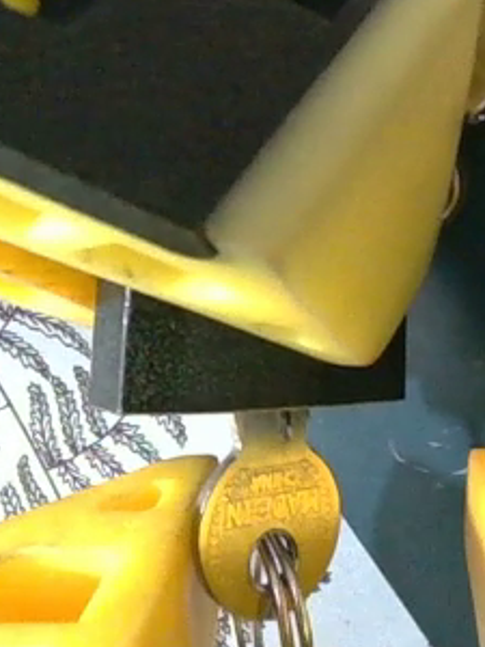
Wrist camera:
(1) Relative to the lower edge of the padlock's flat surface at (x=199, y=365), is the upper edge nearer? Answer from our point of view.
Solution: yes
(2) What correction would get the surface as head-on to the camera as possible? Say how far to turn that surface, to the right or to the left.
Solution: turn it to the left by 24°
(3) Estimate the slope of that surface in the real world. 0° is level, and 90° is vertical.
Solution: 43°
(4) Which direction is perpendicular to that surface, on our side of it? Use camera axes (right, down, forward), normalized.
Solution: [0.44, 0.24, -0.87]
